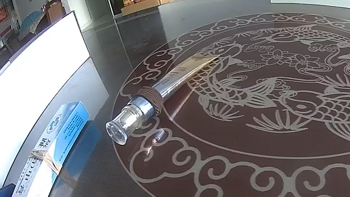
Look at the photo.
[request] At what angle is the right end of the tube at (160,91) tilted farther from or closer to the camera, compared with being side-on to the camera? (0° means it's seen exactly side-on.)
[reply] 46° farther
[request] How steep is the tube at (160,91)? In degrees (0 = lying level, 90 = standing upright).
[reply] 9°
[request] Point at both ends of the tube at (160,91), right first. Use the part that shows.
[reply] (213,49) and (111,138)
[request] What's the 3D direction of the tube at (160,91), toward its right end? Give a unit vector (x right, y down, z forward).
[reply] (0.53, -0.50, 0.69)
